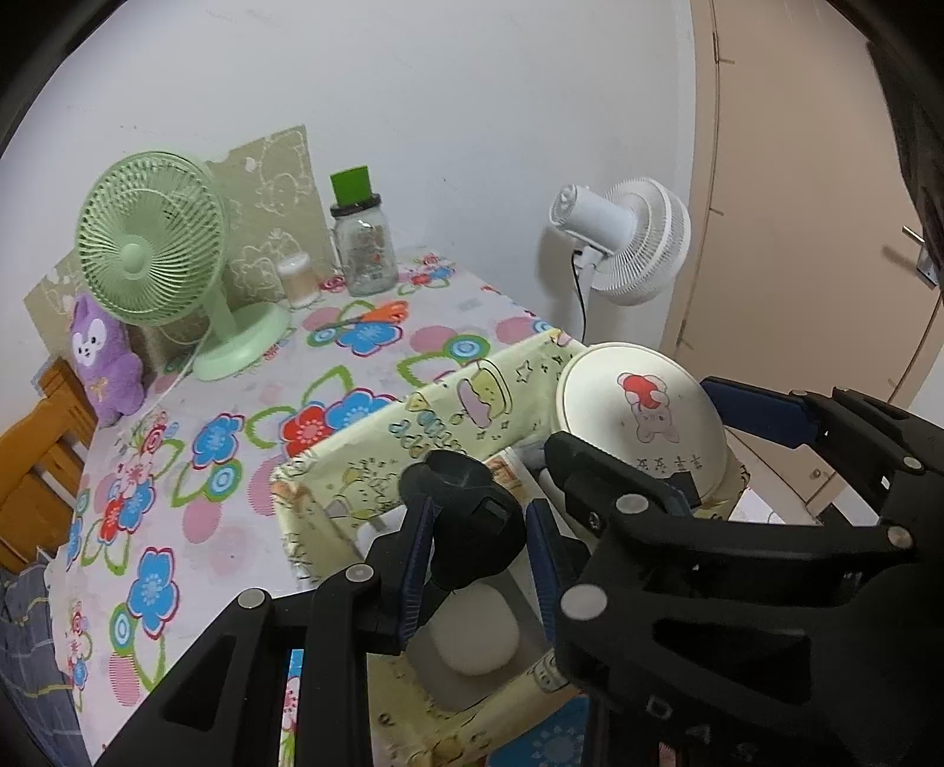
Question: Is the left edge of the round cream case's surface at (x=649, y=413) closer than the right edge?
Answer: yes

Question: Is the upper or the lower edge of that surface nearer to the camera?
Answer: lower

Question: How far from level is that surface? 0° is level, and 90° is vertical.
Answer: 14°

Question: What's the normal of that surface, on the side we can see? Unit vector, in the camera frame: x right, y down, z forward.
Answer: (0.08, -0.61, -0.79)

